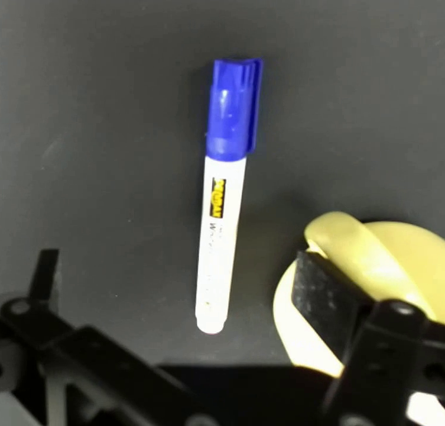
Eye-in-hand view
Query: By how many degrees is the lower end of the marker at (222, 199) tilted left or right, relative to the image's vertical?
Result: left by 7 deg
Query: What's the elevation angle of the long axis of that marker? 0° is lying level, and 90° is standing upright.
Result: 1 deg
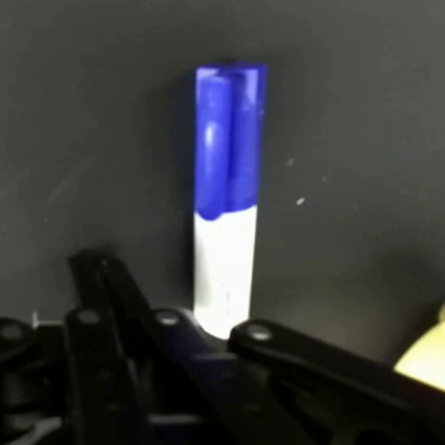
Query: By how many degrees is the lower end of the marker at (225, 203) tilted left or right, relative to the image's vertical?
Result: left by 2 deg
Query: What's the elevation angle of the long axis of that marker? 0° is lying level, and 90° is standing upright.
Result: 4 deg
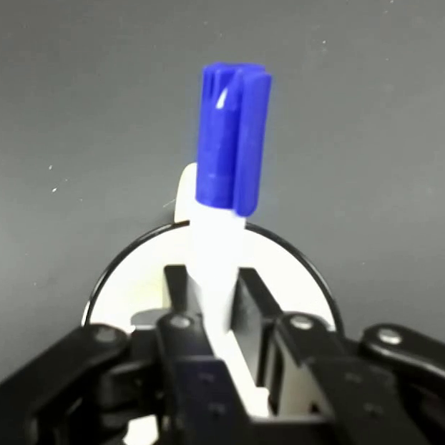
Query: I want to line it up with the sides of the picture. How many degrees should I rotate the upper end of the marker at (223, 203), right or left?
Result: turn it left by 7 deg
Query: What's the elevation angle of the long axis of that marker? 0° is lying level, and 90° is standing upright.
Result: 34 deg
